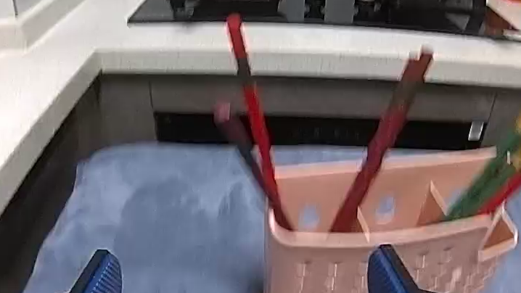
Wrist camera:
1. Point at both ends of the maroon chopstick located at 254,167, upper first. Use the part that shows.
218,103 and 290,230
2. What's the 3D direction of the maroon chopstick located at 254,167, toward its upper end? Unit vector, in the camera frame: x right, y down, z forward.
x=-0.32, y=-0.62, z=-0.72
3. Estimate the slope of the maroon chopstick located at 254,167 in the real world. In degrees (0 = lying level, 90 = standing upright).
67 deg
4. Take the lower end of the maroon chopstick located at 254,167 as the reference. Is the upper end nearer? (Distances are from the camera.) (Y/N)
Y
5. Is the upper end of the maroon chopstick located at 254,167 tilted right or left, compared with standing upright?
left
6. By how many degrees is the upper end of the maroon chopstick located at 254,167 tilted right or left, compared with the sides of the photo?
29 deg left
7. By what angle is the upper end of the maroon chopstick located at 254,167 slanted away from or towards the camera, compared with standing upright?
13 deg towards the camera
